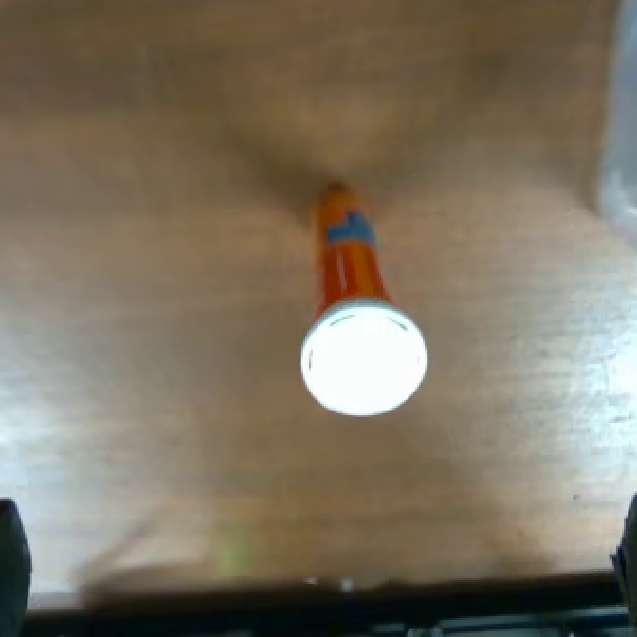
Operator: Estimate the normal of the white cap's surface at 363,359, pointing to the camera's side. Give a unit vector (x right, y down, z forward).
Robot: x=-0.01, y=0.42, z=-0.91
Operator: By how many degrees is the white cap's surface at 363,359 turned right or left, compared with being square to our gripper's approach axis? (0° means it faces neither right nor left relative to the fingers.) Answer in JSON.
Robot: {"direction": "right", "degrees": 1}
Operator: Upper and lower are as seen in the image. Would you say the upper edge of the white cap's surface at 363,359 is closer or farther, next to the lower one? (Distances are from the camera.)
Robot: Closer.
